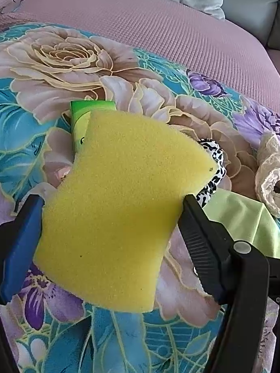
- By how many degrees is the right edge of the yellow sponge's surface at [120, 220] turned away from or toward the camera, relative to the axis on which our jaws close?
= Toward by 2 degrees.
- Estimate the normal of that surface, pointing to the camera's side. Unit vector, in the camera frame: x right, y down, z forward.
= x=0.10, y=-0.21, z=-0.97
